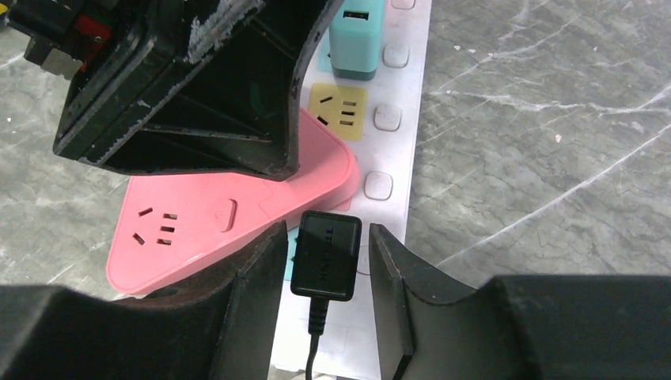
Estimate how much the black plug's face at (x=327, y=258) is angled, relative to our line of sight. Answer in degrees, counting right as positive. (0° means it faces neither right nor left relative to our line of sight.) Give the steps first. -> Normal (right, down, forward): x=0.03, y=-0.23, z=-0.97
Result: 0
